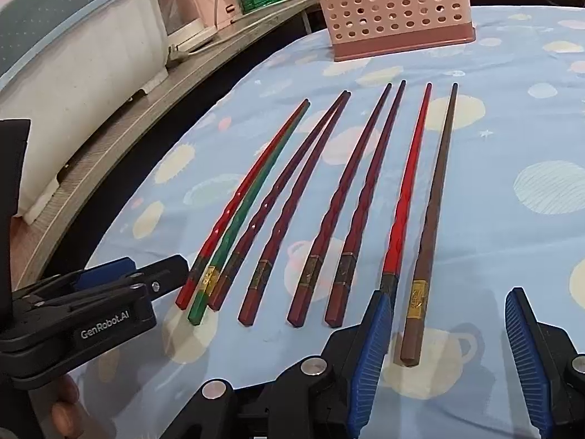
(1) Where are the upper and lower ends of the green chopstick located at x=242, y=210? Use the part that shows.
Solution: x=308, y=104 and x=191, y=324
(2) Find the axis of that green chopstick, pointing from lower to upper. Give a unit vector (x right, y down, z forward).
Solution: (0.33, -0.74, 0.59)
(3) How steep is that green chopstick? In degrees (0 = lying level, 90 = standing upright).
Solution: 1°
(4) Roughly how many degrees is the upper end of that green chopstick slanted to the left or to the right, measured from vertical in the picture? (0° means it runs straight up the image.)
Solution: 28° to the right
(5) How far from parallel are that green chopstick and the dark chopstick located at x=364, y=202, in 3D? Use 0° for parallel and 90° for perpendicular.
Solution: 1°
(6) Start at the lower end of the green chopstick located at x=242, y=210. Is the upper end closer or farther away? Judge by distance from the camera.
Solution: farther away
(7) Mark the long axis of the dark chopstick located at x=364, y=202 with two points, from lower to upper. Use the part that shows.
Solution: x=332, y=327 and x=404, y=80
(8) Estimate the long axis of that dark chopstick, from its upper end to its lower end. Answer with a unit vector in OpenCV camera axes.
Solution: (-0.34, 0.74, -0.58)
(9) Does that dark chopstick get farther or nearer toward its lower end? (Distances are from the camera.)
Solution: nearer
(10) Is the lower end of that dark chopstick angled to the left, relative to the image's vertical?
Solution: yes
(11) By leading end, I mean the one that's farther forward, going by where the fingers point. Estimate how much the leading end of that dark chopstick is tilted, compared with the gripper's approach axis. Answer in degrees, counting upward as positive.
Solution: 32
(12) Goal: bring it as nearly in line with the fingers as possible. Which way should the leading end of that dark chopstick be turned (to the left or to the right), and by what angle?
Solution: turn it 3° to the left
